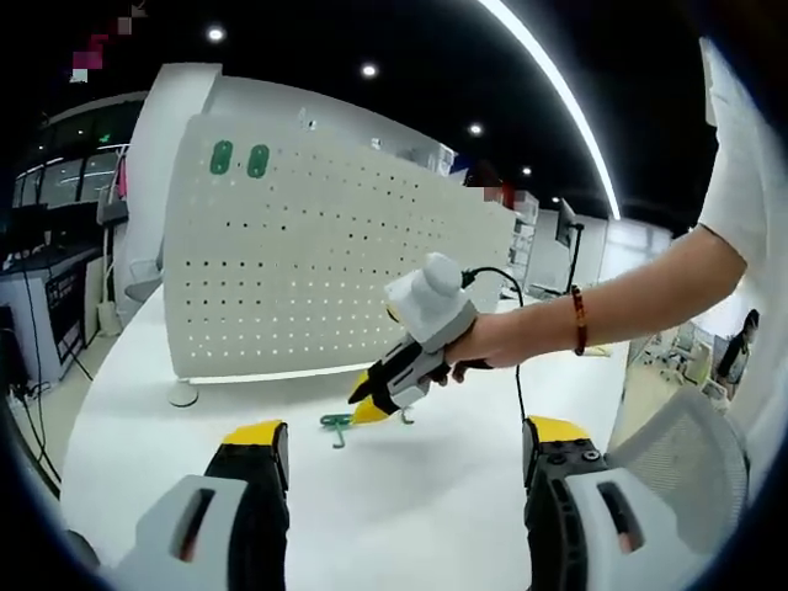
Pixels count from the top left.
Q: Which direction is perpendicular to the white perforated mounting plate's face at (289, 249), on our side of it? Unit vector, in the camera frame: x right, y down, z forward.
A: (0.56, 0.28, -0.78)
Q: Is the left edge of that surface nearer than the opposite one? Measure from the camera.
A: Yes.
